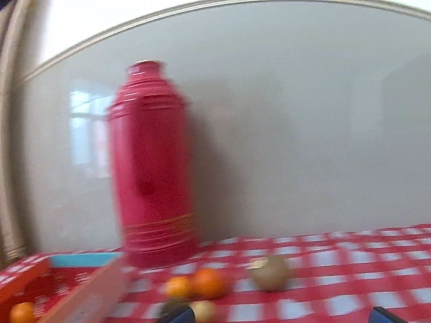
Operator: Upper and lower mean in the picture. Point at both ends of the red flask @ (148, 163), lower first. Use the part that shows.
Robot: (161, 266) and (148, 61)
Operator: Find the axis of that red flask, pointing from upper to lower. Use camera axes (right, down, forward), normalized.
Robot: (0.06, 1.00, 0.01)
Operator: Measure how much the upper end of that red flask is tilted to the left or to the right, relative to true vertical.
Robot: 2 deg right
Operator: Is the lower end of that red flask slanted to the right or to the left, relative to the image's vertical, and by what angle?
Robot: 4 deg right
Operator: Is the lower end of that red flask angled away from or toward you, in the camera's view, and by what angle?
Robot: 1 deg toward
